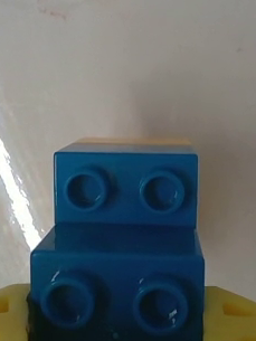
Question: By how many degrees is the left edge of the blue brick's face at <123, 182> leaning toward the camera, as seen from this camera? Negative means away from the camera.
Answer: -7

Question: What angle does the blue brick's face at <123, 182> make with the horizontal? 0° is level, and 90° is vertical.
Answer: 7 deg

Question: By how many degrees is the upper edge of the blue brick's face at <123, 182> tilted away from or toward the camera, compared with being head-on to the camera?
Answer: 5 deg toward the camera

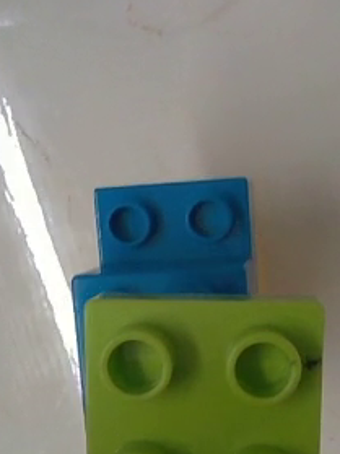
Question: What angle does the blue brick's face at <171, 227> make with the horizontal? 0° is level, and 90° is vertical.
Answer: 7 deg

